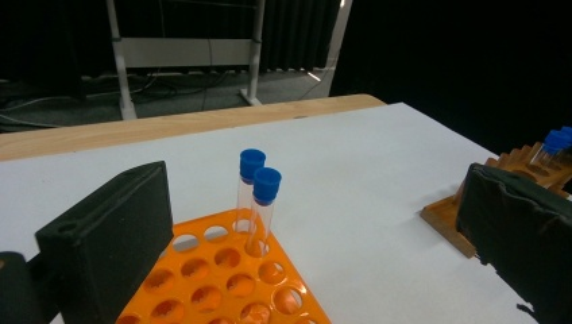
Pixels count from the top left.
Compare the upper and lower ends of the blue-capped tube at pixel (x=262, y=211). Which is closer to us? upper
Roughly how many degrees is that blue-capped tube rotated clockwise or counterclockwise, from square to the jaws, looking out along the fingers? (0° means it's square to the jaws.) CW by 9 degrees
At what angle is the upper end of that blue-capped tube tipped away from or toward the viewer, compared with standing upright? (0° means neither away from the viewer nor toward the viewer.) toward by 1 degree
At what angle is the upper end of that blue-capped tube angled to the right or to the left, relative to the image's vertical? right by 9 degrees
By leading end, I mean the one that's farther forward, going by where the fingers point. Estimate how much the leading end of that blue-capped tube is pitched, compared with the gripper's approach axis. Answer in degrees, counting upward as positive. -71
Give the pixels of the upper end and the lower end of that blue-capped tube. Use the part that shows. (x=268, y=167) and (x=255, y=257)
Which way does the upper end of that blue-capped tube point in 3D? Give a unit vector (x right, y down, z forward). x=0.15, y=-0.79, z=-0.59
